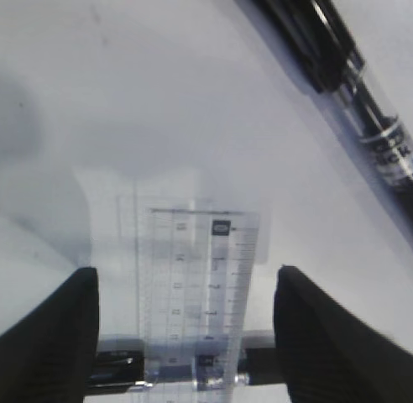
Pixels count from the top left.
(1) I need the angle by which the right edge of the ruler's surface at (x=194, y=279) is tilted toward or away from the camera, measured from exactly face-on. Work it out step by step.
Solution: Normal (right, down, forward): [0.08, 0.37, -0.92]
Result: Away from the camera by 3°
